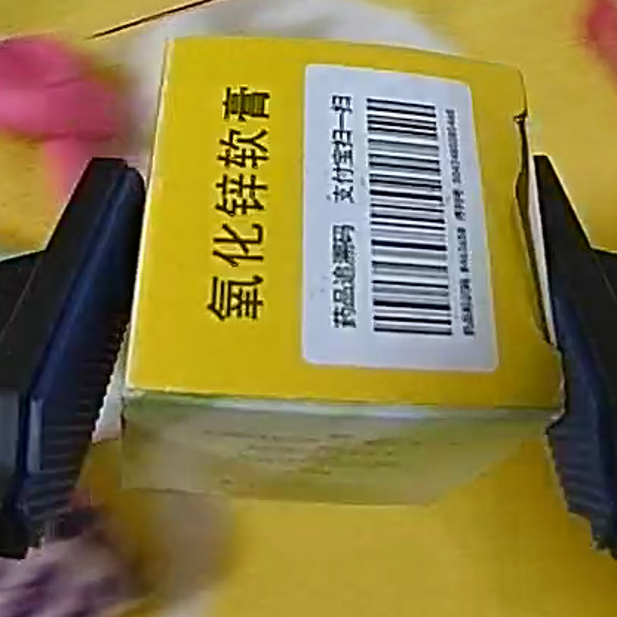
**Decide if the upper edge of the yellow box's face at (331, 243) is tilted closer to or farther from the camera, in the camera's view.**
farther

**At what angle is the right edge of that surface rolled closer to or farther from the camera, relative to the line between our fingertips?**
farther by 9°

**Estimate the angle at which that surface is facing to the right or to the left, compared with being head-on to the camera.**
right by 11°

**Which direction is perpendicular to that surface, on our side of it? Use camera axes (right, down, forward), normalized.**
(0.16, -0.38, -0.91)

